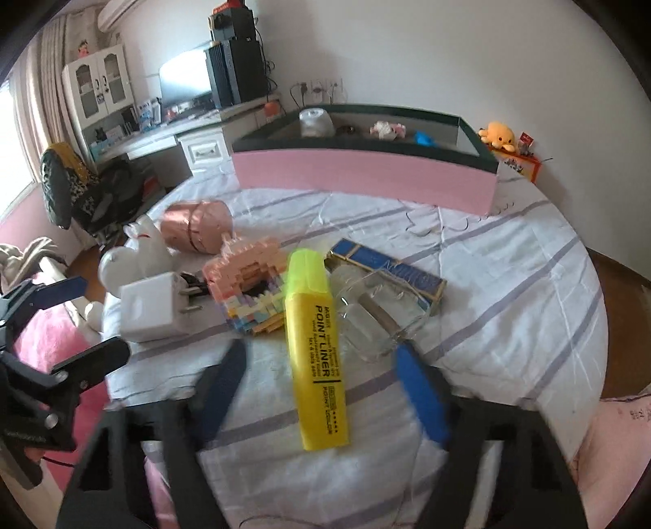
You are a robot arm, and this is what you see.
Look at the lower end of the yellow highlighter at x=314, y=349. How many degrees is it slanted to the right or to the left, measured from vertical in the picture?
6° to the right
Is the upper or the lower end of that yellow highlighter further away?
the upper end
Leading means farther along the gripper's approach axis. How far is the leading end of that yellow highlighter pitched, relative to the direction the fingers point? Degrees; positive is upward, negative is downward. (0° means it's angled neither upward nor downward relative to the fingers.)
49
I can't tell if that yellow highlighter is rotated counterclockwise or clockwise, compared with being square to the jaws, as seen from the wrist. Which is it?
counterclockwise
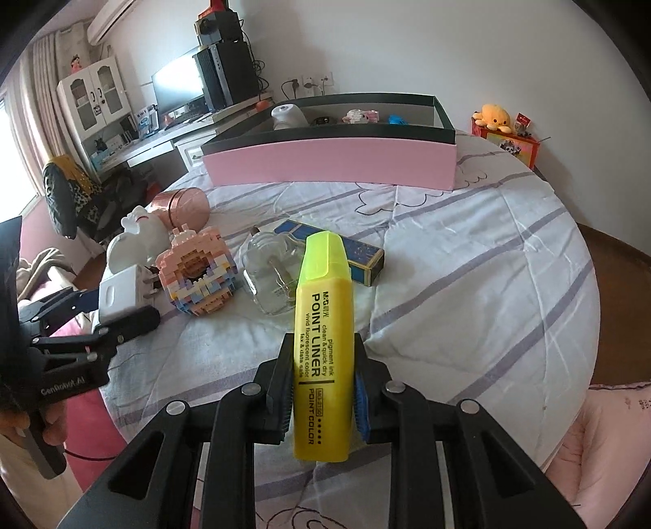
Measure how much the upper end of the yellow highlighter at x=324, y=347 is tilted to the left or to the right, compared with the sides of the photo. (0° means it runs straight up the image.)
2° to the right
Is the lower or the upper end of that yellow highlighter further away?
the upper end
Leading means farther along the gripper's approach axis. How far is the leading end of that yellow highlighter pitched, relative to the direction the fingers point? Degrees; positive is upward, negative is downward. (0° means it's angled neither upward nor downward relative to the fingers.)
49
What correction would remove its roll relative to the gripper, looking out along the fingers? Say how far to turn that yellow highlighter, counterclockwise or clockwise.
turn it 3° counterclockwise
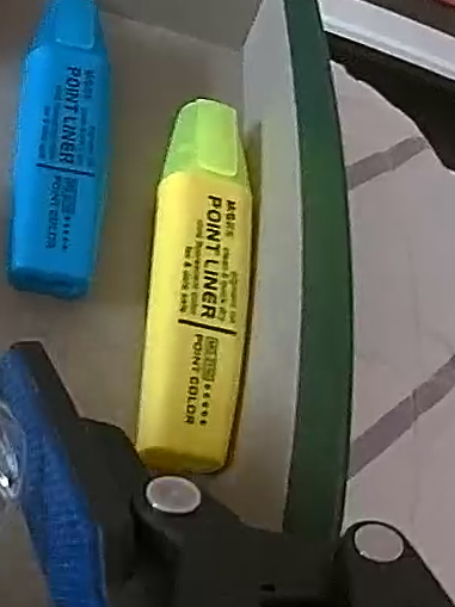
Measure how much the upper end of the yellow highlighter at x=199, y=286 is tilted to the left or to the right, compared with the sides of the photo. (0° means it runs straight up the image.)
4° to the right
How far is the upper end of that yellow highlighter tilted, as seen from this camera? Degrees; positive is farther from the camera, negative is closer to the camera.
31
